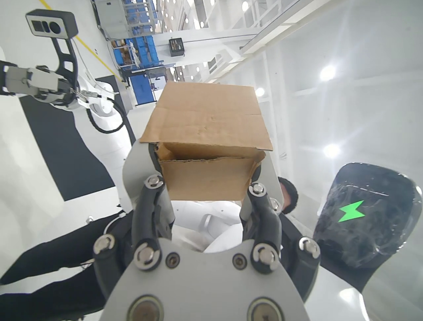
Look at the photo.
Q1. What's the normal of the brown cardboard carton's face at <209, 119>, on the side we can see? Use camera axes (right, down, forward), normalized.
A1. [0.06, -0.58, -0.81]

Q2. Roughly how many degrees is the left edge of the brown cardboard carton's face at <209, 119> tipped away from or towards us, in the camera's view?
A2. 5 degrees towards

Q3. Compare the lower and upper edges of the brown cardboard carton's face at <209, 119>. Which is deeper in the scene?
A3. upper

